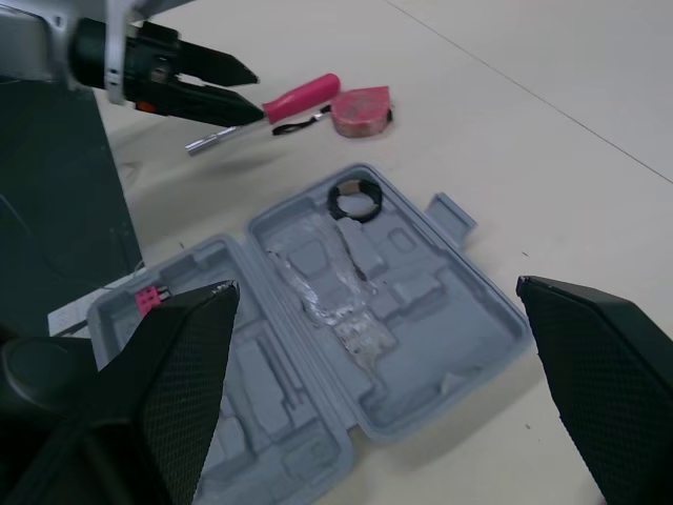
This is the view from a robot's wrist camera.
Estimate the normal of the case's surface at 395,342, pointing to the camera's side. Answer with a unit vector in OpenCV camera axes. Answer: [-0.14, -0.59, -0.80]
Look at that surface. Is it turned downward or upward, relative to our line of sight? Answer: upward
